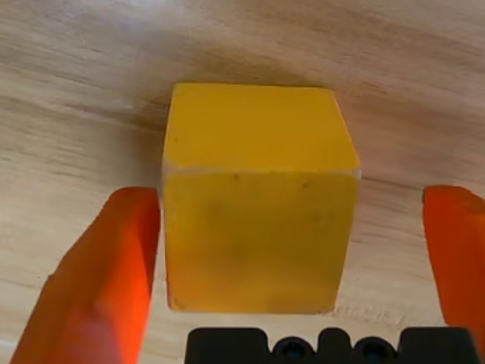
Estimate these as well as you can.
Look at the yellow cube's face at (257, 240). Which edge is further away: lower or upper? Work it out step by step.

Normal (right, down, forward): [-0.01, 0.54, -0.84]
Result: The lower edge

